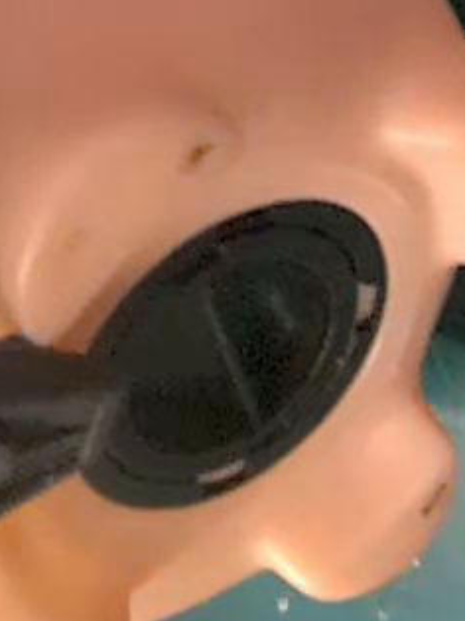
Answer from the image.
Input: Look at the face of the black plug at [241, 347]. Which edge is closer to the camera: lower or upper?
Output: upper
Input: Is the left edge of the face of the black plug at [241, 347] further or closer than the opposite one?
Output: closer
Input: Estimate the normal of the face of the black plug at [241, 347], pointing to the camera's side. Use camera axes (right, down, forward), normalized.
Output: x=0.42, y=0.43, z=-0.80
